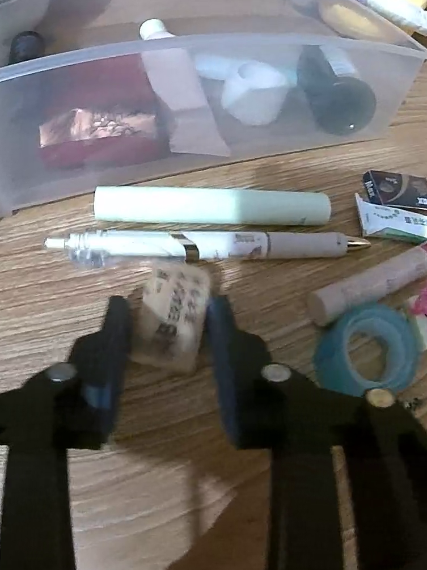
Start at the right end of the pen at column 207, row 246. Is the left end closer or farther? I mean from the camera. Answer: Closer
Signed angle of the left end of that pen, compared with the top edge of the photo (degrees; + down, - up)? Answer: 0
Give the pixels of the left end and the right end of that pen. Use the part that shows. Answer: column 44, row 244 and column 368, row 245
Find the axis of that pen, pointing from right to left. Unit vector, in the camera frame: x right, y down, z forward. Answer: (-0.99, 0.01, -0.16)
